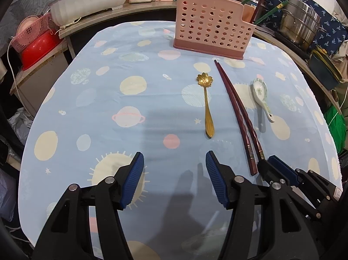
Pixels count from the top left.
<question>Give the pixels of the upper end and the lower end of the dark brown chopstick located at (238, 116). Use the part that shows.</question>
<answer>(215, 59) and (254, 175)</answer>
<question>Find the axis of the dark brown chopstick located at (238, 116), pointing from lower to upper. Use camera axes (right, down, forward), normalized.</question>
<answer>[-0.02, -0.87, 0.50]</answer>
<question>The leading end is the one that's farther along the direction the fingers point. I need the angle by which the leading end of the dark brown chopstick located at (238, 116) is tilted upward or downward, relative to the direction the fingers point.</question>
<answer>40 degrees up.</answer>
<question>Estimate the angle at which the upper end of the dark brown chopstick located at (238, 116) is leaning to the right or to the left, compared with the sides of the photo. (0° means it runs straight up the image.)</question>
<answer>19 degrees left.</answer>
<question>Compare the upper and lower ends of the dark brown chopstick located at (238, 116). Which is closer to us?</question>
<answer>Lower.</answer>
